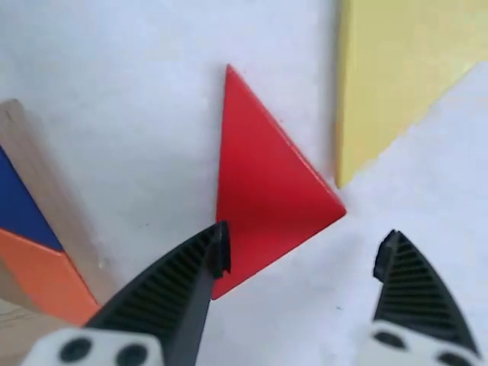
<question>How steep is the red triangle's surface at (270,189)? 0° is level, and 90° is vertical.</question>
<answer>2°.</answer>
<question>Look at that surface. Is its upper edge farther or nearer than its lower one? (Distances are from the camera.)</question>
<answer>Nearer.</answer>
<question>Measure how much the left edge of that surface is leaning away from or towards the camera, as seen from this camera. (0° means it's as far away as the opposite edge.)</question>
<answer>Away from the camera by 2°.</answer>
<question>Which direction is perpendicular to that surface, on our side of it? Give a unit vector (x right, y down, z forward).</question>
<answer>x=-0.10, y=0.43, z=-0.90</answer>
